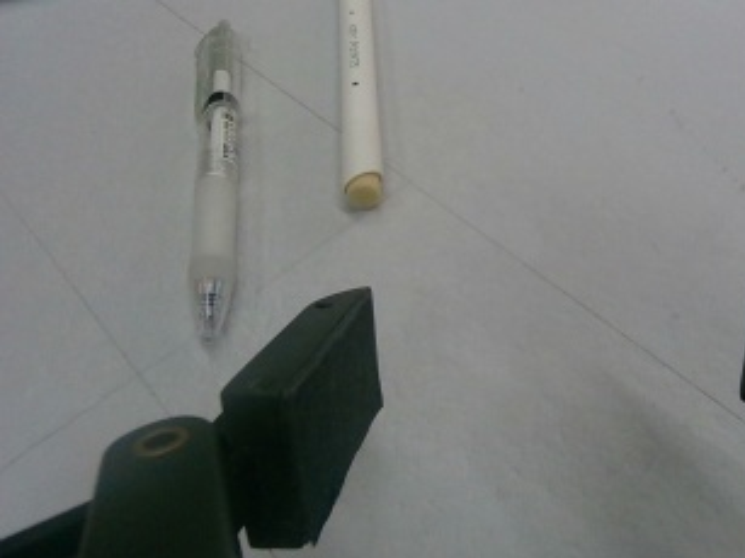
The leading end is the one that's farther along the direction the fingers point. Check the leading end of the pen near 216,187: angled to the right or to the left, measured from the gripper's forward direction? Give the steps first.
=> Ends: upper 221,21; lower 211,340
Axis, lower to upper (right, down, forward): [-0.13, -0.79, 0.60]
Fingers: [0.24, -0.29, 0.93]
Result: to the left
